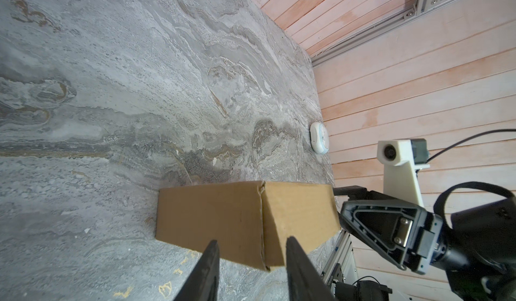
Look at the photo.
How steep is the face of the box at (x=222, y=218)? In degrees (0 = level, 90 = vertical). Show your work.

Normal (right, down, forward): (-0.63, -0.14, -0.77)
Up: (0.79, -0.16, -0.60)
Result: 89 deg

